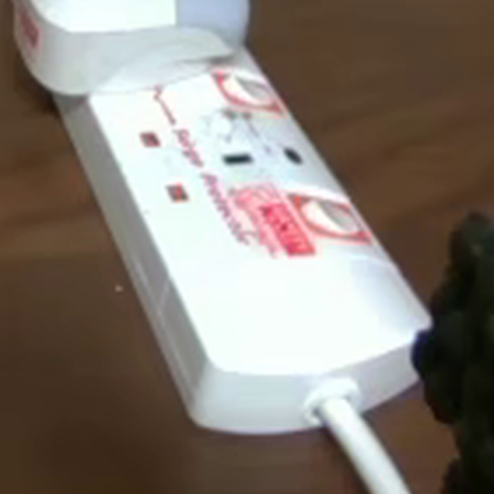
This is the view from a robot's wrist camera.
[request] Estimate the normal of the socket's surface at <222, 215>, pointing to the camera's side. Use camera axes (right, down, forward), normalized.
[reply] [0.16, -0.69, -0.71]
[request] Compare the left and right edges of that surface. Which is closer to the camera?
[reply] The left edge
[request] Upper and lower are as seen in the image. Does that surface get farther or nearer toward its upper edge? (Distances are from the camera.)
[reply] Farther
